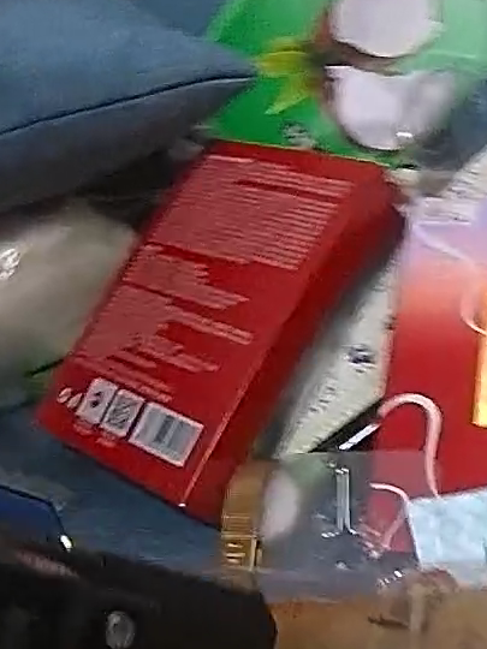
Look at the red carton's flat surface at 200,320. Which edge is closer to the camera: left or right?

The right edge.

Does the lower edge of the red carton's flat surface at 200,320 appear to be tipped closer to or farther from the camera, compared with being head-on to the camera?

Closer to the camera.

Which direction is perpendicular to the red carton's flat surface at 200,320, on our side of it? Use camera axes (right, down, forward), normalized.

[-0.54, -0.48, -0.69]

